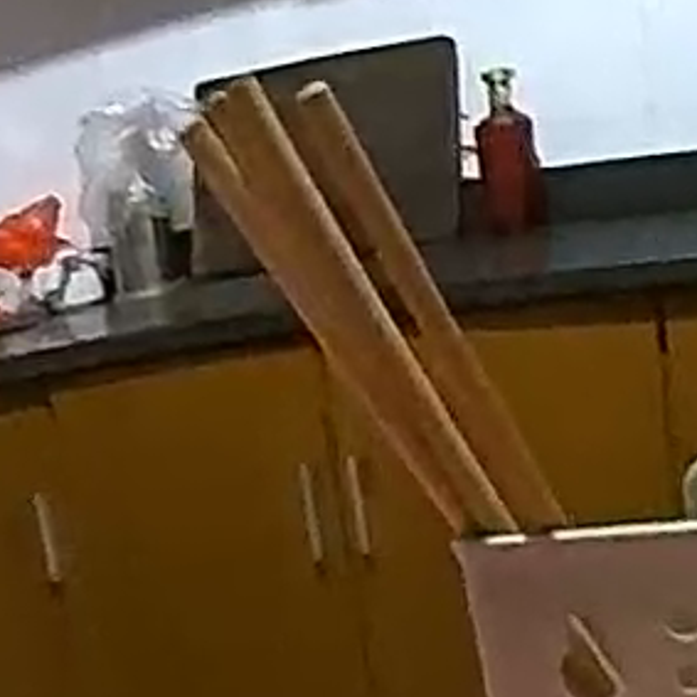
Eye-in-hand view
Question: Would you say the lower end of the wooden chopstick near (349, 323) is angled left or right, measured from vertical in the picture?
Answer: Right.

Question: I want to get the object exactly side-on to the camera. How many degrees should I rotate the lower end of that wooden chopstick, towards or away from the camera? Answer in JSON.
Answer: {"turn": "towards", "degrees": 7}

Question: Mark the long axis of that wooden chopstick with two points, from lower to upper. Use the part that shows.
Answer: (495, 543) and (210, 101)

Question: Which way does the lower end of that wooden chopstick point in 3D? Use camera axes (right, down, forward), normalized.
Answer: (0.56, 0.82, 0.13)

